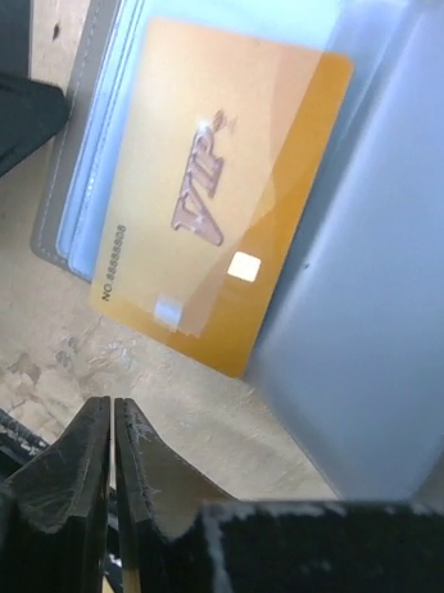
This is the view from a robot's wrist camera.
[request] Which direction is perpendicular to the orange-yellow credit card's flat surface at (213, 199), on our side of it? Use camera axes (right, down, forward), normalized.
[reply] x=-0.41, y=0.23, z=-0.88
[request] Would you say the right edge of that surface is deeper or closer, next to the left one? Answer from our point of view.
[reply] Closer.
